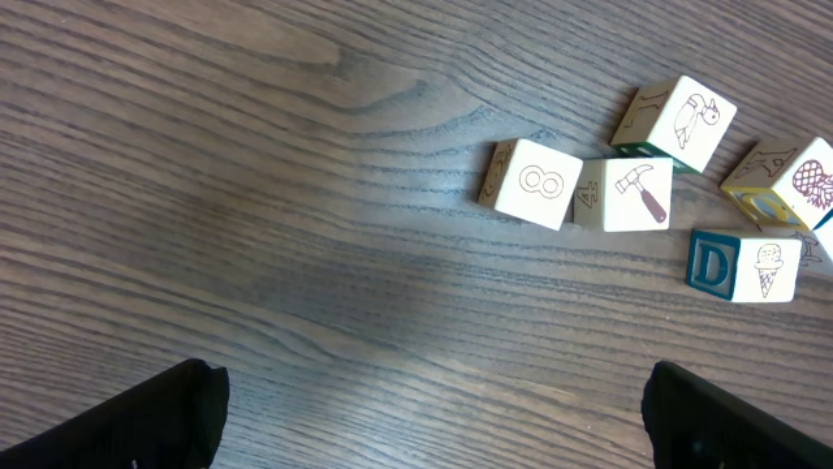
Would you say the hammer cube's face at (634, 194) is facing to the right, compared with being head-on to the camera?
yep

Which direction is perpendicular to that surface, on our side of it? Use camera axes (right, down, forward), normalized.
x=0.10, y=0.15, z=-0.98

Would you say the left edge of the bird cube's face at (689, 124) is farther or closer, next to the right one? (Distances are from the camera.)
closer

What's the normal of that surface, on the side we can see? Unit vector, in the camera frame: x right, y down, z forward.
x=0.10, y=0.14, z=-0.98

